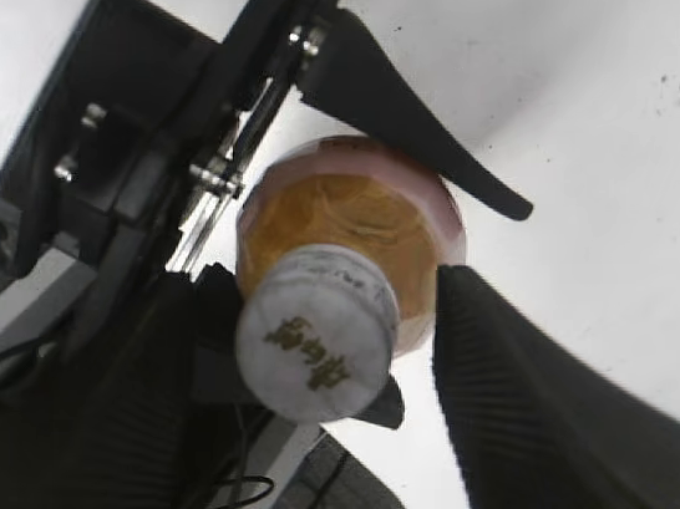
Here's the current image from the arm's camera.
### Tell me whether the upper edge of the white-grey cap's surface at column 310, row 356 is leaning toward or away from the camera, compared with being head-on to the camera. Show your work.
Normal (right, down, forward): x=-0.11, y=0.24, z=-0.96
Result: toward the camera

